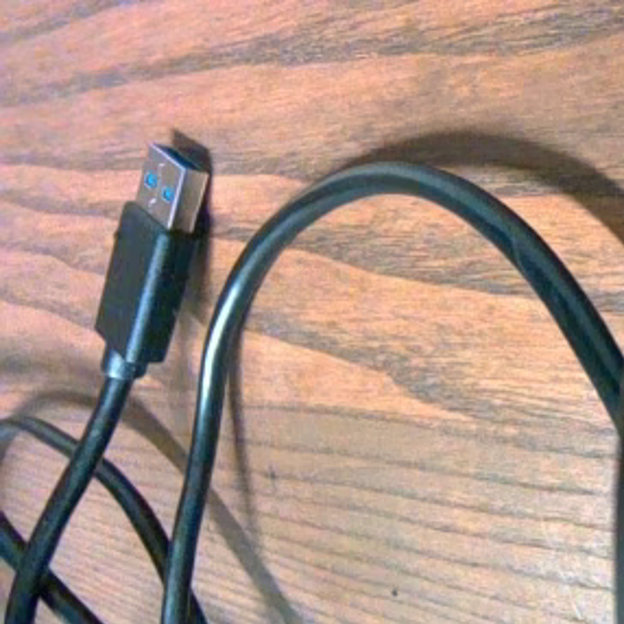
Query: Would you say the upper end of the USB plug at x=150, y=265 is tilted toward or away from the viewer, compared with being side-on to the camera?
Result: Toward
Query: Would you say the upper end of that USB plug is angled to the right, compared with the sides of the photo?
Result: Yes
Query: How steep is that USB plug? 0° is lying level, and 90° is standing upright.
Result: 8 degrees
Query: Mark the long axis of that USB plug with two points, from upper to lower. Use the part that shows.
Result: x=178, y=152 and x=123, y=377
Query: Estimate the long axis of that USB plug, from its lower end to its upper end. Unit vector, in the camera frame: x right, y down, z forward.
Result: [0.28, -0.84, -0.47]
